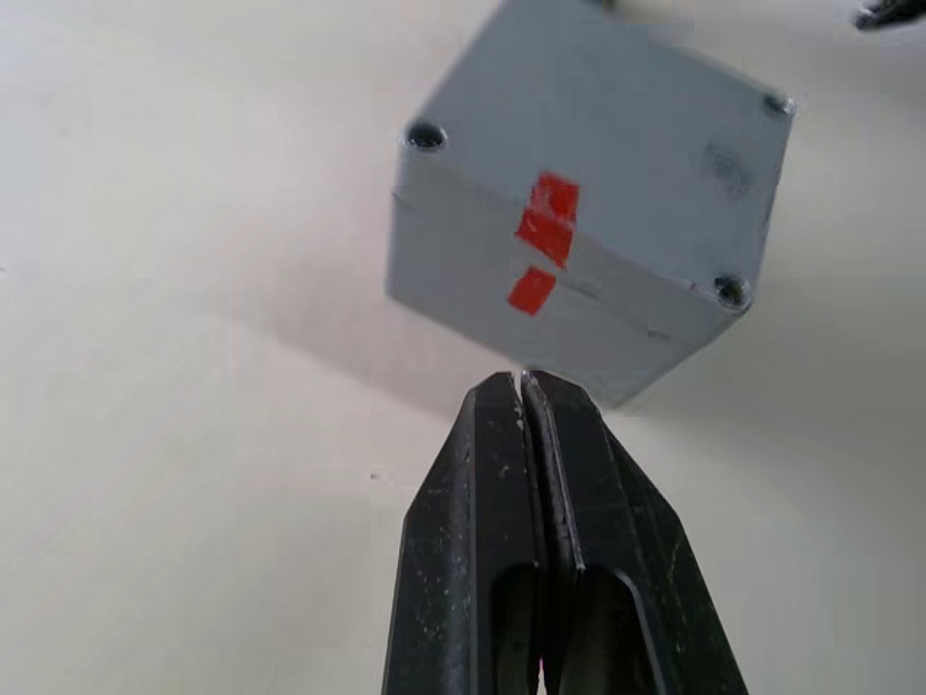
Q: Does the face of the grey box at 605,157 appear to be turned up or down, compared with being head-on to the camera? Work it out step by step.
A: Normal (right, down, forward): x=0.18, y=-0.44, z=-0.88
Result: Up
